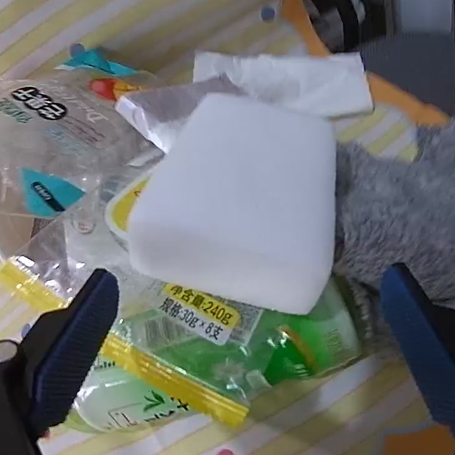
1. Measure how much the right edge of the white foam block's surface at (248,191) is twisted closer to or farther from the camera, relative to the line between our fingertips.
9 degrees farther from the camera
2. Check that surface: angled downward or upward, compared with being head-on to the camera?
upward
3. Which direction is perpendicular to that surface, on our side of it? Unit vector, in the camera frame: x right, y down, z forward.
(0.14, -0.64, -0.76)
